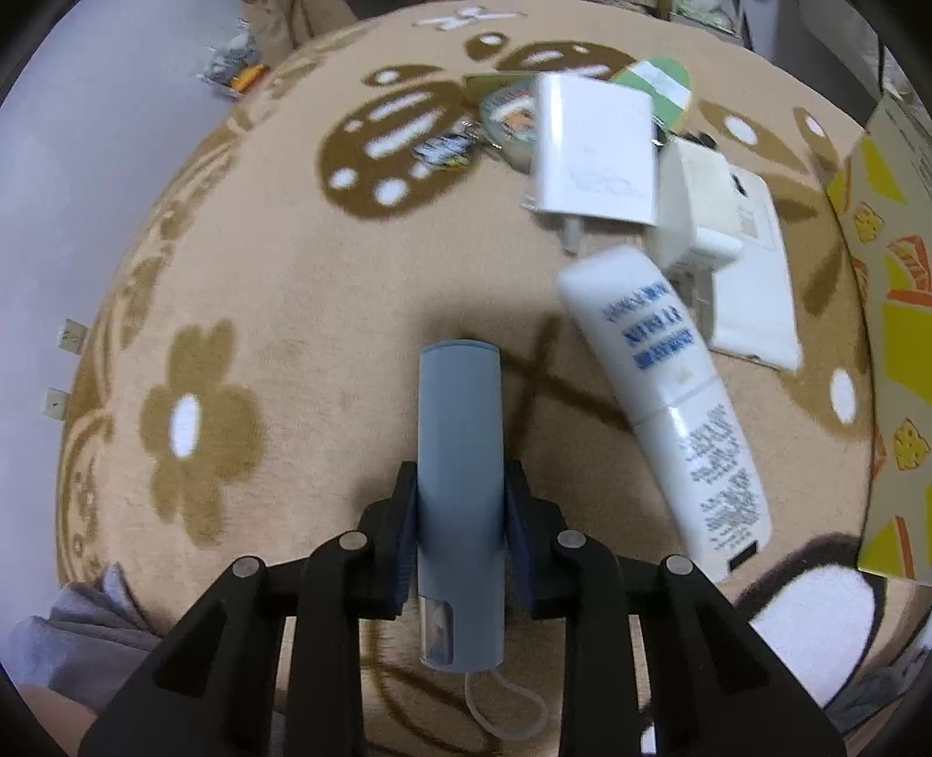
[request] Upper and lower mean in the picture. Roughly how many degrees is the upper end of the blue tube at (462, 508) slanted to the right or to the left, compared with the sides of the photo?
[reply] 1° left
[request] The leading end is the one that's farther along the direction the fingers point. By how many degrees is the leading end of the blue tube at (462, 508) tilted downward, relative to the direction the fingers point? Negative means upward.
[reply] -58
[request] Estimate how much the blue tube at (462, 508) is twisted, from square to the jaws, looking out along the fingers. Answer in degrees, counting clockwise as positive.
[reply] -1
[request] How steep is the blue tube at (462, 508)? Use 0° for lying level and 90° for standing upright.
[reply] 4°
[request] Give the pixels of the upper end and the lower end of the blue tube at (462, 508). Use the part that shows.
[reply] (460, 339) and (464, 674)
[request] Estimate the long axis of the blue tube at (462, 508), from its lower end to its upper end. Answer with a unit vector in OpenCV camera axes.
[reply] x=-0.02, y=-0.95, z=0.30
